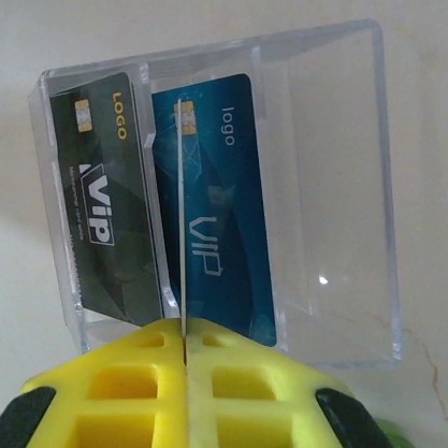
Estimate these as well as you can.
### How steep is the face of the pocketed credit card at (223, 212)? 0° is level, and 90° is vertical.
25°.

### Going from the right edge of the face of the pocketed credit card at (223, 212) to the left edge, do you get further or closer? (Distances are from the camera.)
Further.

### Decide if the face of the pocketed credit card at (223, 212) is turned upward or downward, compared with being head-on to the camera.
Down.

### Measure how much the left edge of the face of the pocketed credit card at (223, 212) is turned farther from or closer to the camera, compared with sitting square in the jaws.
23° farther.

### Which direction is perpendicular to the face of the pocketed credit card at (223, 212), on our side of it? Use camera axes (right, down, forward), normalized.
(-0.30, 0.20, -0.93)

